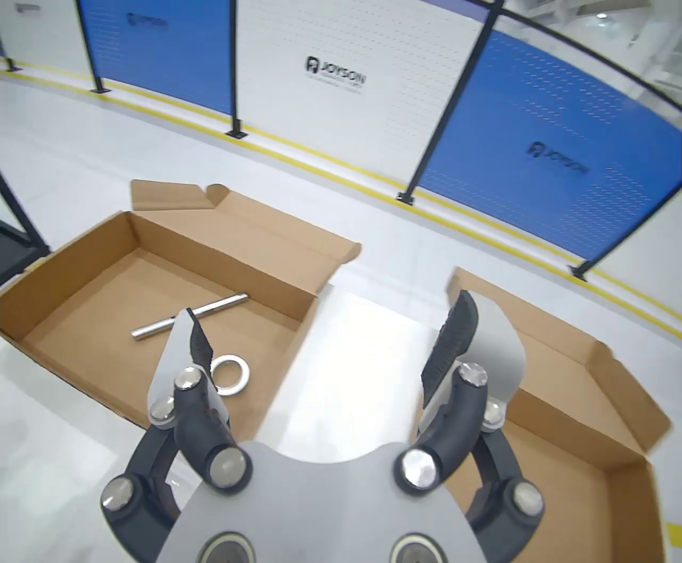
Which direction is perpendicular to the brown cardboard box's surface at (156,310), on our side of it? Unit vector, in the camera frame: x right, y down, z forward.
[0.26, -0.61, -0.75]
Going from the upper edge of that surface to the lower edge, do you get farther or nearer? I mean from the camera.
Nearer
